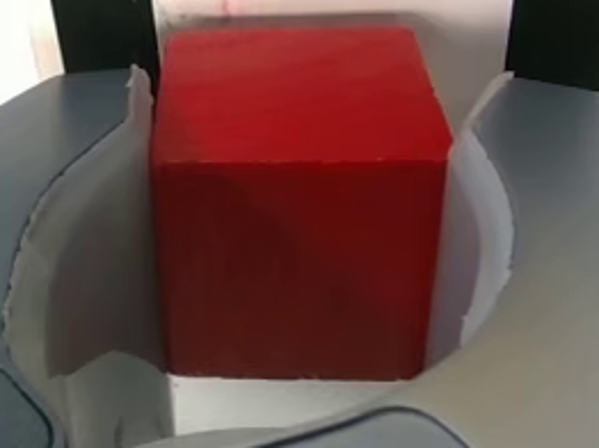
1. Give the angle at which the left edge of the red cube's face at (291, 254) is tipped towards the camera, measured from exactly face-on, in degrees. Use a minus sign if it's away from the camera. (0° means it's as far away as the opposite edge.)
3
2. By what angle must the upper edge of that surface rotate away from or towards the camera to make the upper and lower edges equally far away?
Turn it 32° away from the camera
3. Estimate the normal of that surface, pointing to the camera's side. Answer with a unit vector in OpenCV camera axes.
x=0.05, y=0.49, z=-0.87
